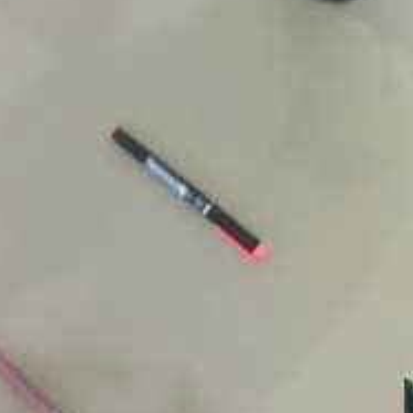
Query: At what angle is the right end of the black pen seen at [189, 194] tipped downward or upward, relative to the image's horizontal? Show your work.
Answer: Ends: right [264, 257]; left [113, 131]
Result: 40° down
